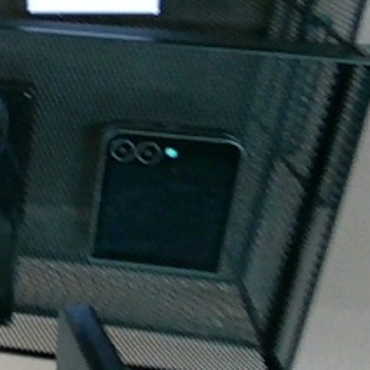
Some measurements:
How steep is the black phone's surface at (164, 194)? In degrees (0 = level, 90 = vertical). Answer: 8 degrees
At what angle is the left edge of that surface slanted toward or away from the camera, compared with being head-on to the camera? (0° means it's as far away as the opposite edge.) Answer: 0 degrees
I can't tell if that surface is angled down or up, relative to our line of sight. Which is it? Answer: down
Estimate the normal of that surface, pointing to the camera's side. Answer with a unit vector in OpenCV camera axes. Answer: [0.02, 0.46, -0.89]
